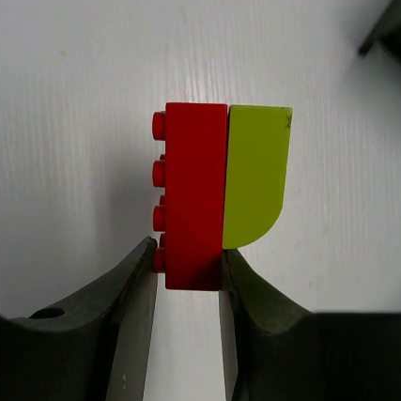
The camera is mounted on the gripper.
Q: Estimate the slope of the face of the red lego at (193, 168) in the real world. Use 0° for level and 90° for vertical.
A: 15 degrees.
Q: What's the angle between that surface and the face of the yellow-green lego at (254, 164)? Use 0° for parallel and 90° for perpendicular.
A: 1 degree.
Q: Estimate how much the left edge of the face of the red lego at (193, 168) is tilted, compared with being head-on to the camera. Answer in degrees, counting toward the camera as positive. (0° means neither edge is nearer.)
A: -1
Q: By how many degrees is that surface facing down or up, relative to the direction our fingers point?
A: Up by 41 degrees.
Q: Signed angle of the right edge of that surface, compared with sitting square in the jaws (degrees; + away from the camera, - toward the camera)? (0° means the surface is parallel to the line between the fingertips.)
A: 0
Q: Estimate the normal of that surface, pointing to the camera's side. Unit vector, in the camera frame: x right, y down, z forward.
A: [-0.01, 0.16, -0.99]
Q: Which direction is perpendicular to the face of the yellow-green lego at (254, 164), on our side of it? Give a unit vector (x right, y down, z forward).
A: [-0.02, 0.17, -0.99]
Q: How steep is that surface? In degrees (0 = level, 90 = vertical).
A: 16 degrees.
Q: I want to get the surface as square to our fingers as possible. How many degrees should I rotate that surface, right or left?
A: Turn it right by 1 degree.
